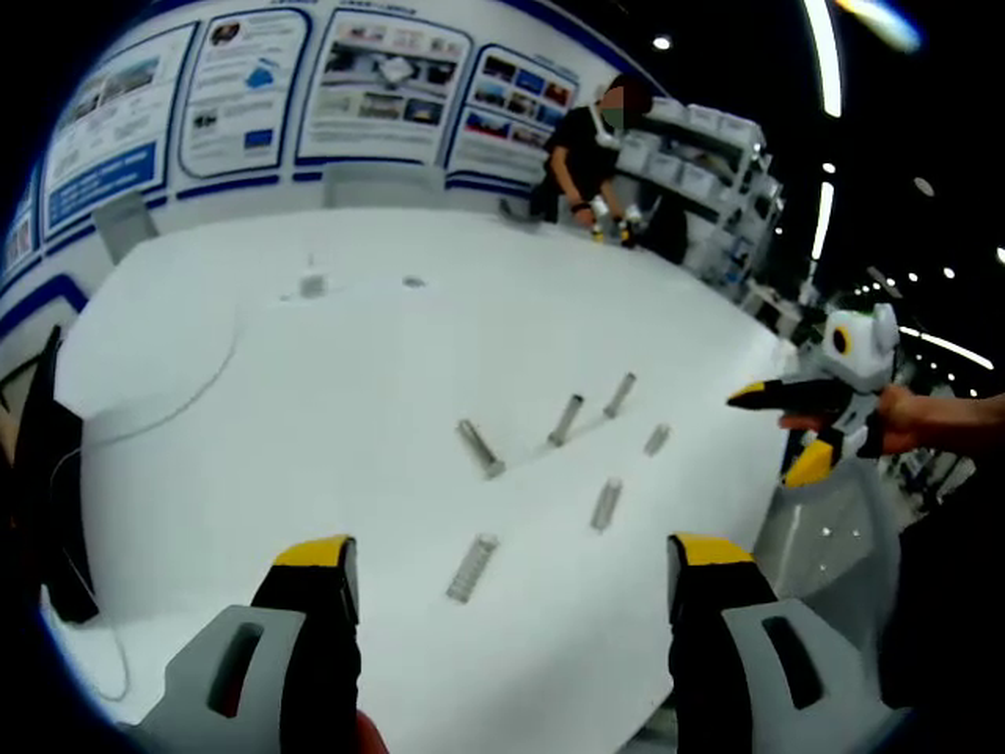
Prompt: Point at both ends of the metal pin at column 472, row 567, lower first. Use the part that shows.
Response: column 454, row 599 and column 489, row 534

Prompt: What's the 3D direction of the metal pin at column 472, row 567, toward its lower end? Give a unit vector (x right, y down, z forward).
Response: x=-0.38, y=0.48, z=-0.79

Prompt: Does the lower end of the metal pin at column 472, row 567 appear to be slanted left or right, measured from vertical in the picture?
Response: left

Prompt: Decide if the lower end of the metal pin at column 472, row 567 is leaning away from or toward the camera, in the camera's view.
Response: toward the camera

